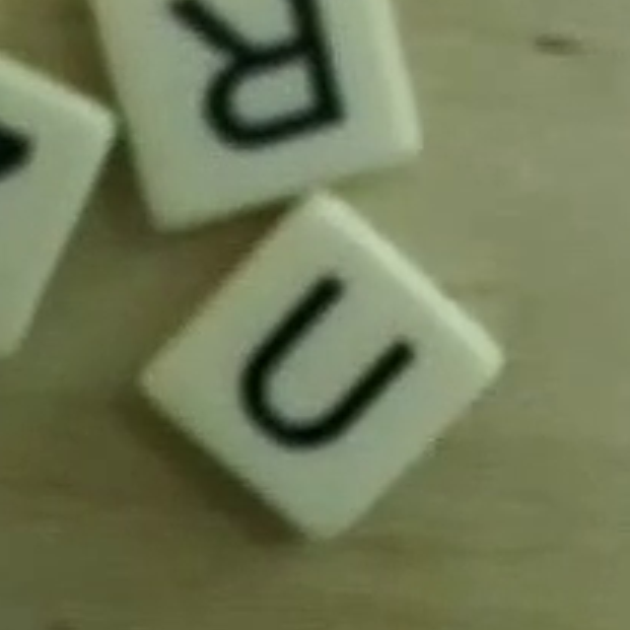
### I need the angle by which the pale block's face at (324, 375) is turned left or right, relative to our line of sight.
7 degrees right

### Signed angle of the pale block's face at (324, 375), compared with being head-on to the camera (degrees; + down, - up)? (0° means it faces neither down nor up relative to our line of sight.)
15

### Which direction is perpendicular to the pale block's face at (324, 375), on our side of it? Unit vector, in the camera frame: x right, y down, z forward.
(0.11, 0.23, -0.97)

